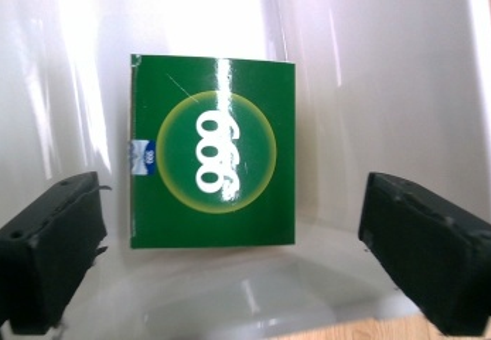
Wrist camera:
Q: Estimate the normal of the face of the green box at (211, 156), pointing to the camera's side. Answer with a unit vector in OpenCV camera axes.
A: [0.24, -0.03, -0.97]
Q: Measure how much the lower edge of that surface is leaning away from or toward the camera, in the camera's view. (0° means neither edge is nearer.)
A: 4° toward the camera
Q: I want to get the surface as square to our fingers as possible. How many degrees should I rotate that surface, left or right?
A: turn it 6° left
